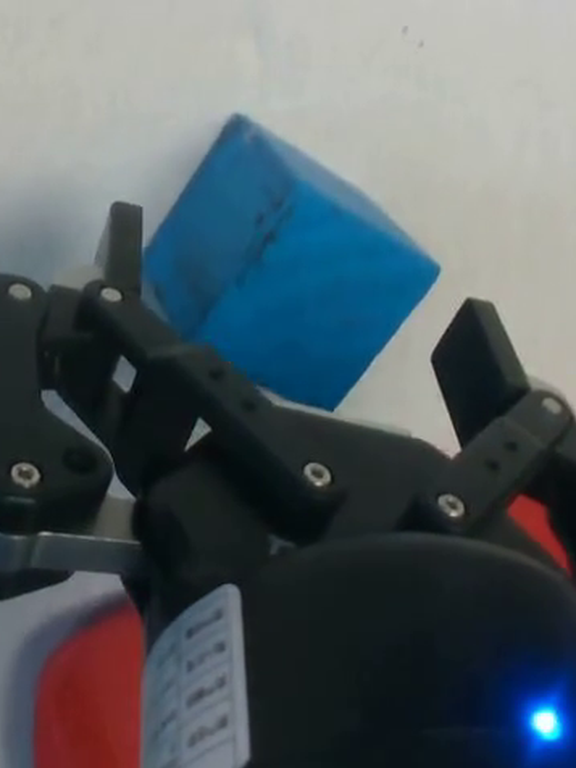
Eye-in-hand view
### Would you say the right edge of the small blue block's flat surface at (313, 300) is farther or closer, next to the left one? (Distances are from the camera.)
Farther.

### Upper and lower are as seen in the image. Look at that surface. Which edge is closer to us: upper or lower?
Upper.

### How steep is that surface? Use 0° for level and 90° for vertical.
1°.

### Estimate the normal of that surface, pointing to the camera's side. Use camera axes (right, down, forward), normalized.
[0.34, 0.53, -0.78]

